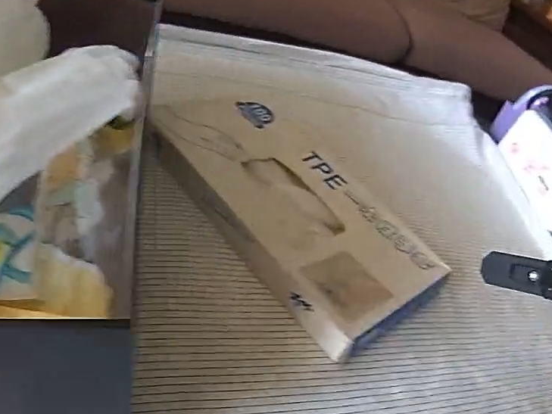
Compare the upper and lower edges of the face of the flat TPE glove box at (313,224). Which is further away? The upper edge.
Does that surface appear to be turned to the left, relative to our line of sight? Nope.
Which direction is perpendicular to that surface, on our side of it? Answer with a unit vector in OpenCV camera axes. (0.30, -0.74, -0.60)
